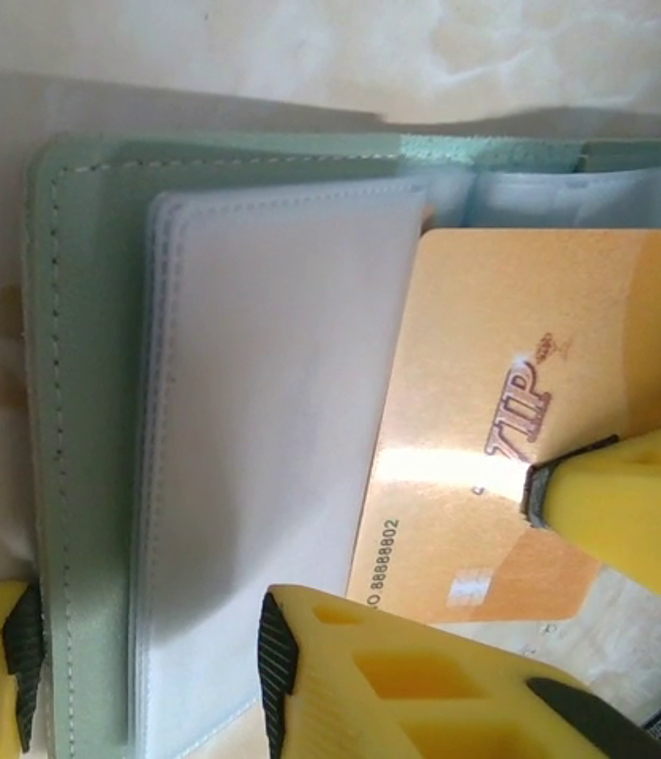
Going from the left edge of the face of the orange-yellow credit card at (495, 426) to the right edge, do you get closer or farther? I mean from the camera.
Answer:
Farther
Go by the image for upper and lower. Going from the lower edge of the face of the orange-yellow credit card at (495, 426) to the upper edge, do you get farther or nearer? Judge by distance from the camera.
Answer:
Nearer
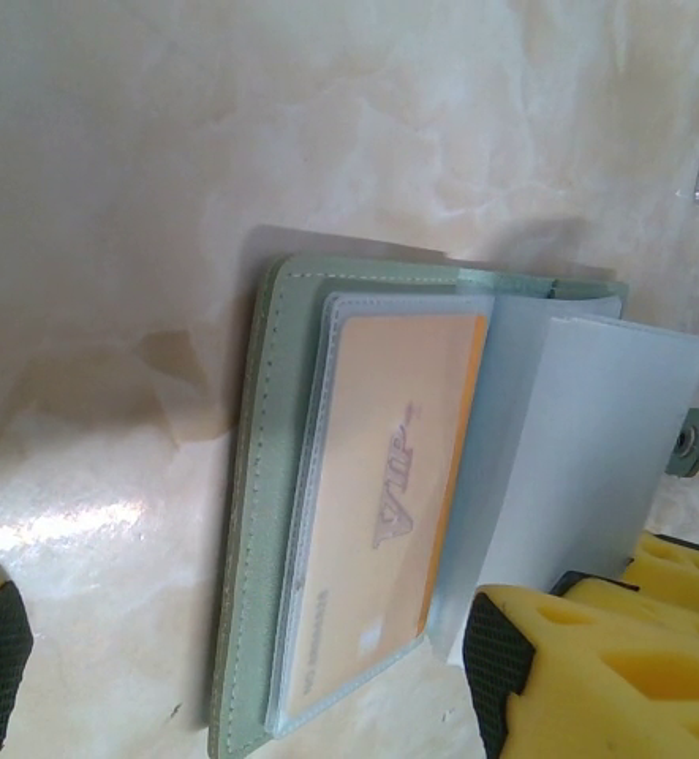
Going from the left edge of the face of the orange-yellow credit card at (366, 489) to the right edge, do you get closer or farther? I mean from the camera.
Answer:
Farther
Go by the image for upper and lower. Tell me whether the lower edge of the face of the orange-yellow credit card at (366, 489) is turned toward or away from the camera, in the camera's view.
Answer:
Away from the camera
